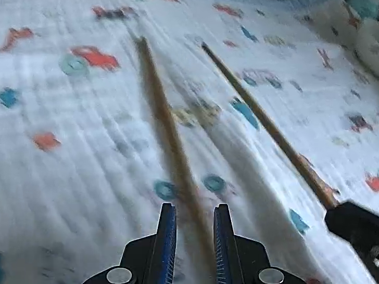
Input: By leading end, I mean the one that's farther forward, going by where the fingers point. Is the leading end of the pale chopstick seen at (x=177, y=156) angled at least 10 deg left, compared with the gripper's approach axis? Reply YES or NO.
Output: YES
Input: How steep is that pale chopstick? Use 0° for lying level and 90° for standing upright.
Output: 0 deg
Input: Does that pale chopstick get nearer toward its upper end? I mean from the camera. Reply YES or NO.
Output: NO
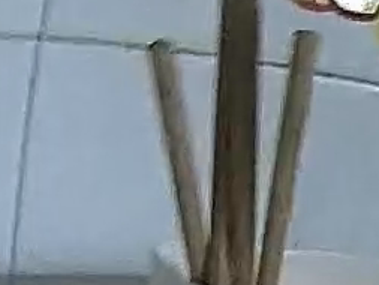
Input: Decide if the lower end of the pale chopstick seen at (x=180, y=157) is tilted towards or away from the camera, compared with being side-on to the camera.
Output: away
